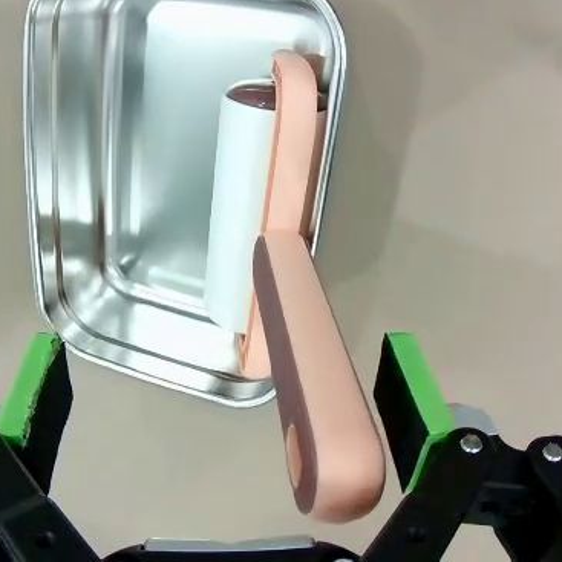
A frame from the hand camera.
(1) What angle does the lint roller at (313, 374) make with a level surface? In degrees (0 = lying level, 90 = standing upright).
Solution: 66 deg
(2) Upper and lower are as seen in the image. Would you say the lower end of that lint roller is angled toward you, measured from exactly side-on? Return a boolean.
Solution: true
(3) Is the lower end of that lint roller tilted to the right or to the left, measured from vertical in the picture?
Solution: to the right
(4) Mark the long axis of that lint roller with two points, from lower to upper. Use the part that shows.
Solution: (355, 519) and (270, 230)
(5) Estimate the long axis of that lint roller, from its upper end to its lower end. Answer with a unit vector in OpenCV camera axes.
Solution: (0.16, 0.56, -0.82)
